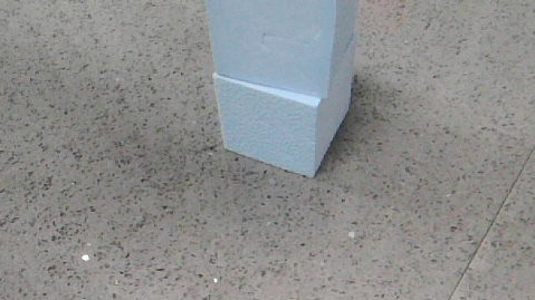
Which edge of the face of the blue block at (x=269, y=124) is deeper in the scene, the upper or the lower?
the lower edge
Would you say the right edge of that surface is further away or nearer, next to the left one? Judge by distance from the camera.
nearer
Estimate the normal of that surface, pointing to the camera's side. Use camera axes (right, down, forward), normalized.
x=-0.42, y=0.70, z=-0.58
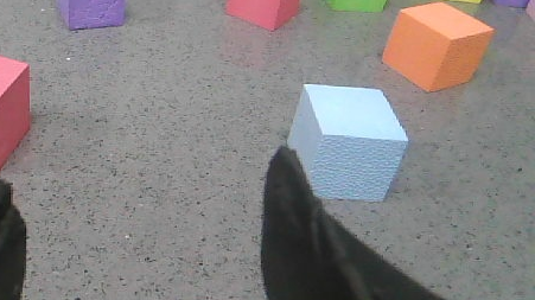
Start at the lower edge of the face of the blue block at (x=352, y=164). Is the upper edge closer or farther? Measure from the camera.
closer
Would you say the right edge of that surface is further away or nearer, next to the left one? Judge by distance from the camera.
further away
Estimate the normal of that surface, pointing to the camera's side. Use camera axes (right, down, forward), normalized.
x=0.12, y=0.65, z=-0.75
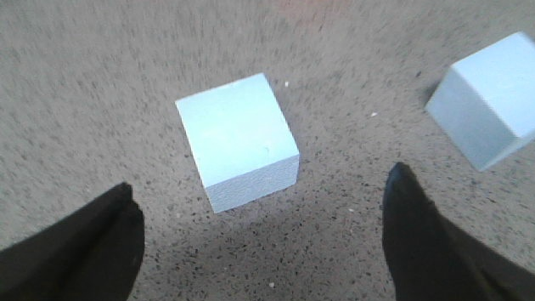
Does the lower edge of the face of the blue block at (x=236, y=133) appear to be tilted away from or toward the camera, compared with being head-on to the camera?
toward the camera
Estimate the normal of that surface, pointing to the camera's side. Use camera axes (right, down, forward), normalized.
x=-0.02, y=-0.40, z=-0.91
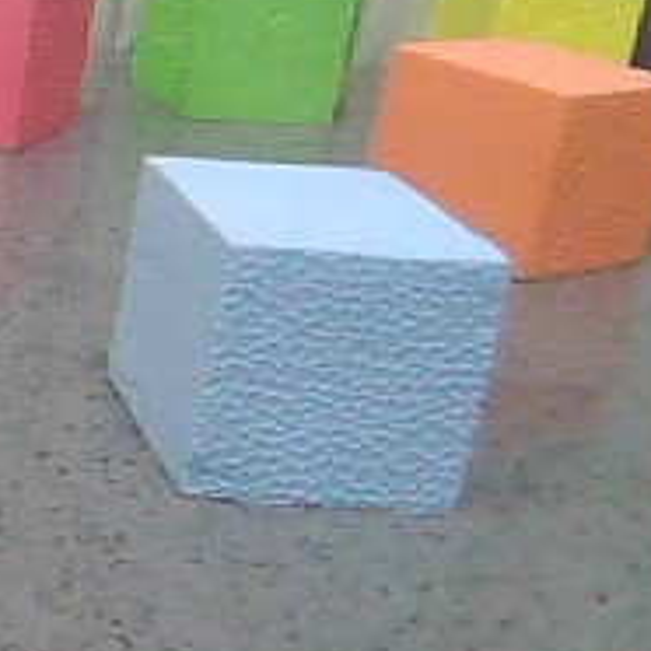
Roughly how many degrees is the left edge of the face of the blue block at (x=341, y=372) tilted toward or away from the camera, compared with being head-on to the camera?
22° toward the camera
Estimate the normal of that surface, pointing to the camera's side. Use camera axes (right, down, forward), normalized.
x=0.34, y=0.38, z=-0.86
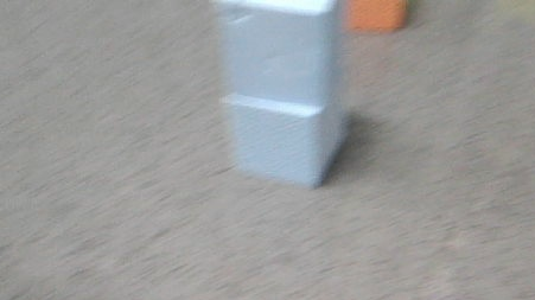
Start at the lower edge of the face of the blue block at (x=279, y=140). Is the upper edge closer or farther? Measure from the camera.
closer
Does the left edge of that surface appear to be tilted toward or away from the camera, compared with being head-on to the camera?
away from the camera
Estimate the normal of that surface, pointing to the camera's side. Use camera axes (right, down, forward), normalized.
x=-0.40, y=0.59, z=-0.71
